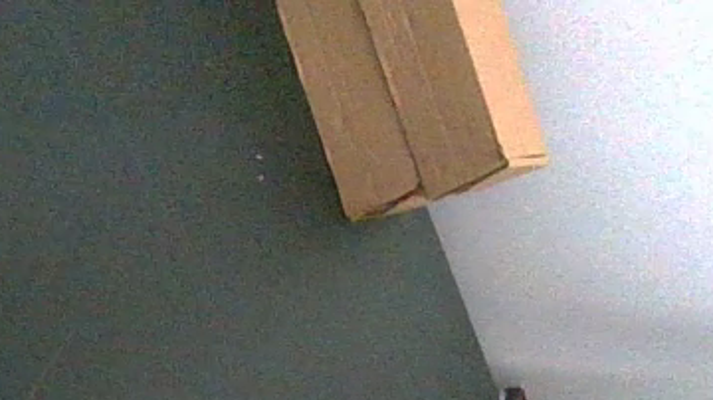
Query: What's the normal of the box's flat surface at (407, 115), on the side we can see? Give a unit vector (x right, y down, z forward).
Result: (-0.33, 0.00, -0.94)
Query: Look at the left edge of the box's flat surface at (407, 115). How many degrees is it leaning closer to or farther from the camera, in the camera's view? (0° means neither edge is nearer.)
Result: Farther from the camera by 17 degrees
